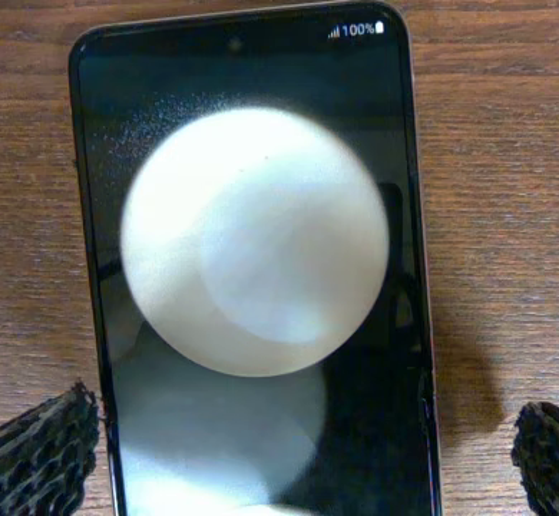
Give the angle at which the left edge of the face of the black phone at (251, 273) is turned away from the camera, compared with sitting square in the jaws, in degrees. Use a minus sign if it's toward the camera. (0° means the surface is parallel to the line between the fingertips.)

2

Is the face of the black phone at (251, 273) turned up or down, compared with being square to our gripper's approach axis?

Up.

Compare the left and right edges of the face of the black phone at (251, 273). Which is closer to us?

The right edge.

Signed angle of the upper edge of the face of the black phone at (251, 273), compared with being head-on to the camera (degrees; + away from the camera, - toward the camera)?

-4

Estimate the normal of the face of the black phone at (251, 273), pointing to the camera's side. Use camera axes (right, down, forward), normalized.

[-0.11, 0.03, -0.99]

